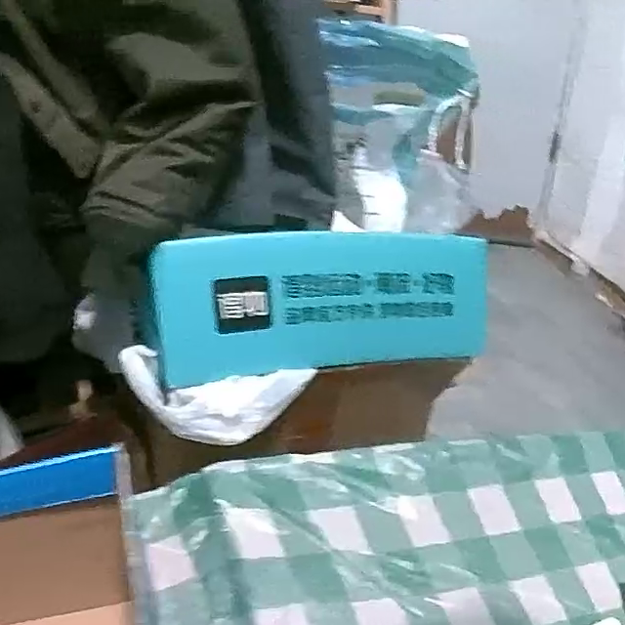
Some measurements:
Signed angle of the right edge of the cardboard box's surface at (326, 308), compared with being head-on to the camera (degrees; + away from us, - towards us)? 26
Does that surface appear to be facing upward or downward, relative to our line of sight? Downward
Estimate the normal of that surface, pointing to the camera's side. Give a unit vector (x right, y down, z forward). (0.41, 0.15, -0.90)
